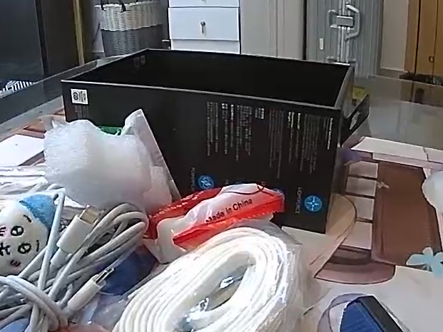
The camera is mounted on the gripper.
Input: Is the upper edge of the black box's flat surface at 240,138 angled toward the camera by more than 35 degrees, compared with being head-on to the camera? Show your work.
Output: Normal (right, down, forward): (-0.34, 0.39, -0.85)
Result: No
